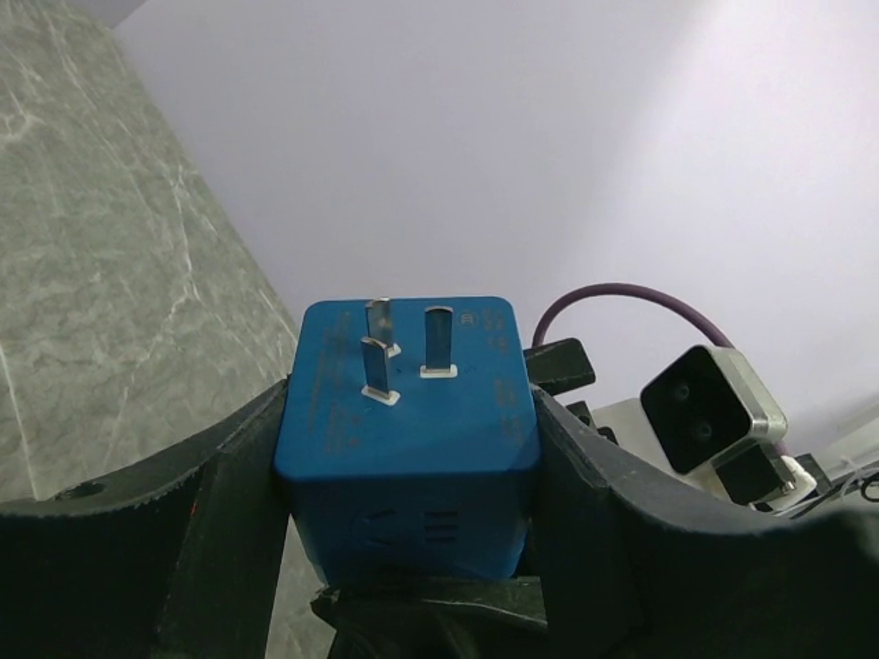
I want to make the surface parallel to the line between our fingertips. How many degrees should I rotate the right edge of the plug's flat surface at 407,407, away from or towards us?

Turn it 1 degree towards us

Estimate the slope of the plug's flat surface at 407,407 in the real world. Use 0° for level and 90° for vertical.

61 degrees

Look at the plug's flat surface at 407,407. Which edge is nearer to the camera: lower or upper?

Lower

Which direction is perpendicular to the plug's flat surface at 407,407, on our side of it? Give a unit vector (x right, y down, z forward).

(0.02, -0.70, -0.72)

